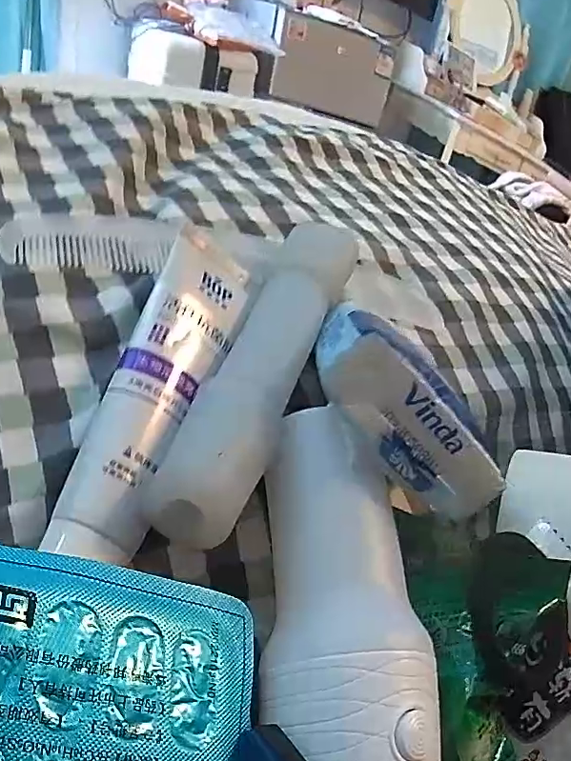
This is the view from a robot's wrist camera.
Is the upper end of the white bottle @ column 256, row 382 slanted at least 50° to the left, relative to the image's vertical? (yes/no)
No.
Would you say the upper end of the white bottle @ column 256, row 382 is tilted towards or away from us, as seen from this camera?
Away.
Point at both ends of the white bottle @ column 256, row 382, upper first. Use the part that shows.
column 327, row 220 and column 175, row 542
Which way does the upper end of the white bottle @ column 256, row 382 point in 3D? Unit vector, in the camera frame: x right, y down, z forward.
(0.30, -0.65, 0.70)
